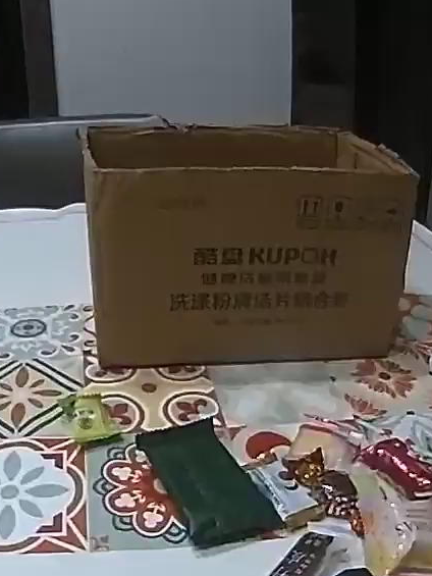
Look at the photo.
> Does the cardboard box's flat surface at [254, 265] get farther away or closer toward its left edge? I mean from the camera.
Closer.
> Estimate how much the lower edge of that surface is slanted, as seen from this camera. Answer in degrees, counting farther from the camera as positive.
25
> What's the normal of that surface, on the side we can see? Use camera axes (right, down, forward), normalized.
x=0.19, y=0.45, z=-0.87
